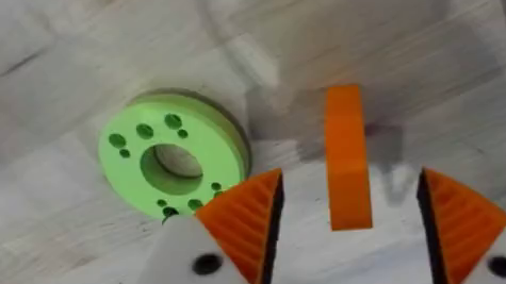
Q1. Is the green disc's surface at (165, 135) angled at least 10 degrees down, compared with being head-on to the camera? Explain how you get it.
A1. Normal (right, down, forward): [-0.19, 0.46, -0.86]
Result: yes

